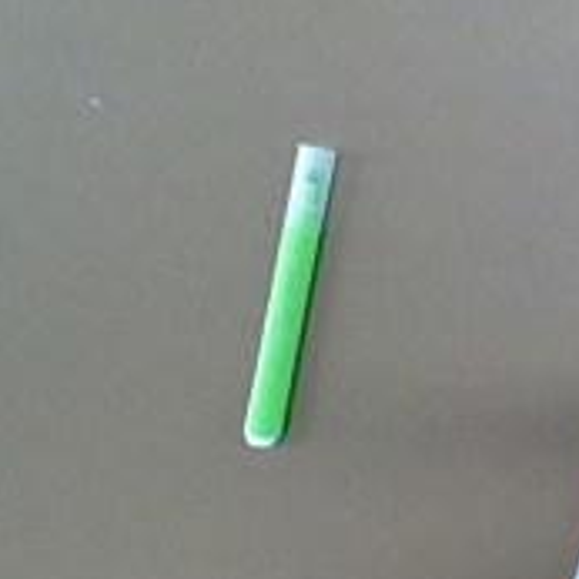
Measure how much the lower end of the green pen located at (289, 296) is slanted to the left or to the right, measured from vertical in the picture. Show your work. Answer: Ends: lower (259, 447); upper (319, 146)
Result: left by 11°
